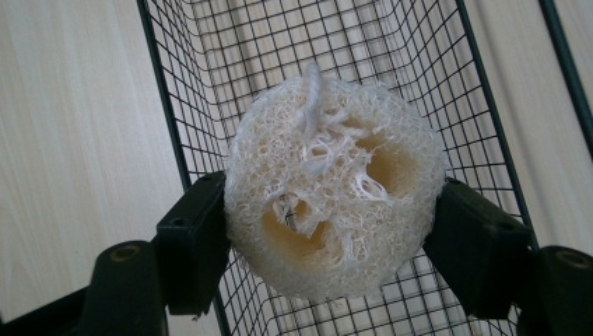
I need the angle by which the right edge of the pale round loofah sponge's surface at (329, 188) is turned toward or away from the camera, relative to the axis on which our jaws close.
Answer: away by 4°
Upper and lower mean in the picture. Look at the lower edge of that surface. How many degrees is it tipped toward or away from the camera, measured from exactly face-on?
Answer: away by 12°
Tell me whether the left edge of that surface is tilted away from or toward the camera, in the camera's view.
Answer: toward
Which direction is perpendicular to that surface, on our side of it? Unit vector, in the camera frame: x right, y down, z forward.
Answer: (0.08, 0.15, -0.99)
